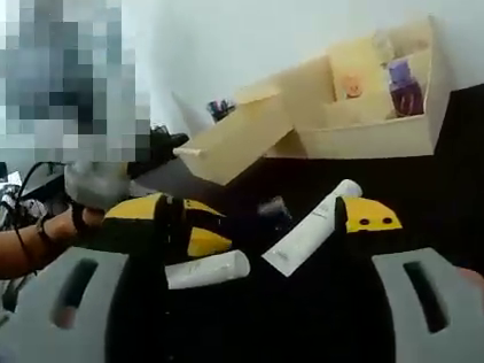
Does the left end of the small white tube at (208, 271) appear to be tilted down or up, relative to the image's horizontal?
down
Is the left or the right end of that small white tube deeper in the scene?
left
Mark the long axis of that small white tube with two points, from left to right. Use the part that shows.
(166, 278) and (248, 262)
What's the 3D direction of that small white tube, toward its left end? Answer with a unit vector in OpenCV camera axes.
[-0.87, 0.39, 0.31]
